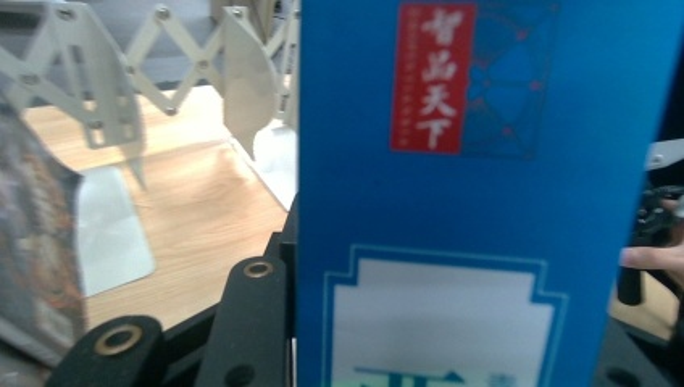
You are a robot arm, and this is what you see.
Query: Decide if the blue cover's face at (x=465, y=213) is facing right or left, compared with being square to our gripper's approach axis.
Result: left
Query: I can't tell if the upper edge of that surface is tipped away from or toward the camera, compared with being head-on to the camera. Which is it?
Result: toward
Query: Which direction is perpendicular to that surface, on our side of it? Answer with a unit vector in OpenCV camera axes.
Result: (-0.15, 0.28, -0.95)
